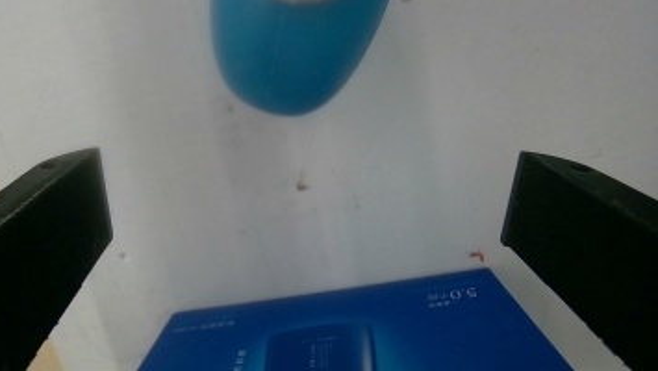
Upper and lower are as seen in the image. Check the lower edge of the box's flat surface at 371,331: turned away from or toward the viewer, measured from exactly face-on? toward
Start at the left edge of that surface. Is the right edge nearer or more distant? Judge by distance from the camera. nearer
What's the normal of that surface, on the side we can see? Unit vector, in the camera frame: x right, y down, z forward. x=-0.17, y=-0.94, z=-0.30
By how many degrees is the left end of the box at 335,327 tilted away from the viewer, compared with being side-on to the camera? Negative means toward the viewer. 7
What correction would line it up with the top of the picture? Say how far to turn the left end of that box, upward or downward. turn it 4° up
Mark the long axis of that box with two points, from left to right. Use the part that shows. 143,341 and 550,310
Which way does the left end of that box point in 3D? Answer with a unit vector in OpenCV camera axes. x=-0.99, y=0.16, z=0.07
